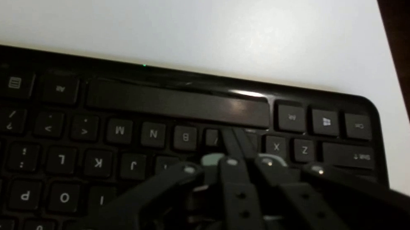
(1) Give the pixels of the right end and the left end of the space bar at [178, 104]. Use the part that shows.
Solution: [270, 116] and [87, 92]
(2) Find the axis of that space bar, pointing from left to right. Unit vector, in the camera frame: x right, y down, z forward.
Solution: (0.96, 0.12, 0.26)
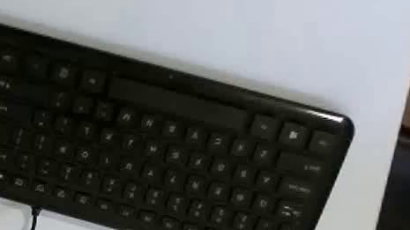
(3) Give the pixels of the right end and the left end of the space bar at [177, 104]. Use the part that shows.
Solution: [247, 122] and [110, 85]
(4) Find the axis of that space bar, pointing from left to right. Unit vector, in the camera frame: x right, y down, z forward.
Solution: (0.94, 0.30, 0.18)
